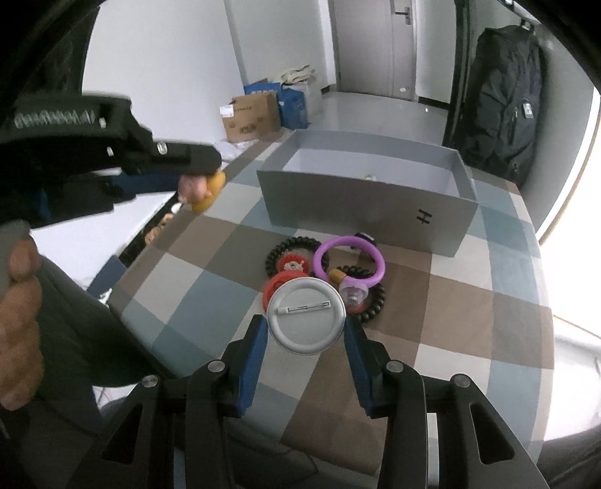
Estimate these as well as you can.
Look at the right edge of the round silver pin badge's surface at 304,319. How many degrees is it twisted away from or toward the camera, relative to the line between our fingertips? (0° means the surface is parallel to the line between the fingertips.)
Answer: toward by 5 deg
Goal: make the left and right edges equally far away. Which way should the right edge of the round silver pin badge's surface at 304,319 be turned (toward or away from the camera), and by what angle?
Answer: turn it away from the camera by 6 deg
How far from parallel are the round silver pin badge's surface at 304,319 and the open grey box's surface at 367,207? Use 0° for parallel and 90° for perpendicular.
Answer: 68 deg
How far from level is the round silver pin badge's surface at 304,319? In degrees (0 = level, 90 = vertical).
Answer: 23 deg
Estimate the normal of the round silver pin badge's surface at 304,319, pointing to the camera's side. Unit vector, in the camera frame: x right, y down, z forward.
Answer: x=-0.12, y=-0.32, z=-0.94
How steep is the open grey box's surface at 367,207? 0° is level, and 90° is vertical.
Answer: 90 deg
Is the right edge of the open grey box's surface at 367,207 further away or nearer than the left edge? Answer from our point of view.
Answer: nearer
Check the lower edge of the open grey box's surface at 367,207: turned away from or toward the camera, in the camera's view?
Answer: away
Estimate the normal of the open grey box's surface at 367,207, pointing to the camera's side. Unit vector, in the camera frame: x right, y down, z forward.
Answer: x=-0.33, y=0.72, z=-0.60
